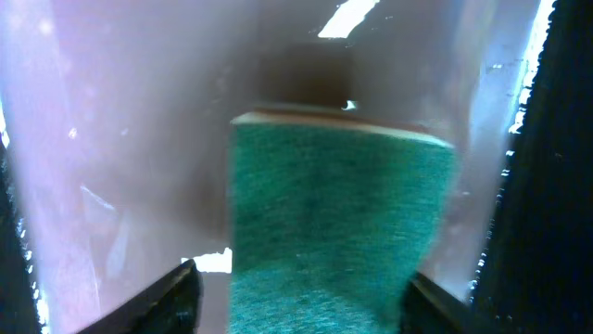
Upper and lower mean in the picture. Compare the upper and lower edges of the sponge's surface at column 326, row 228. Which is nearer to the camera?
Upper.
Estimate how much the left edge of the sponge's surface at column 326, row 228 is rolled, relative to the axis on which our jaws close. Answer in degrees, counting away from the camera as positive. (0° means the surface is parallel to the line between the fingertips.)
2
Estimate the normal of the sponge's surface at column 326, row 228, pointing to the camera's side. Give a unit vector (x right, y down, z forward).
x=-0.03, y=0.28, z=-0.96
